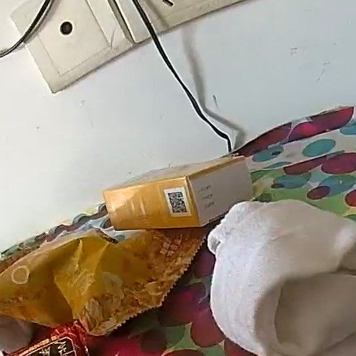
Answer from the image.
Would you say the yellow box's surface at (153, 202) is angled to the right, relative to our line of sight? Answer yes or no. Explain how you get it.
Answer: Normal (right, down, forward): [-0.69, 0.26, -0.67]
Result: No.
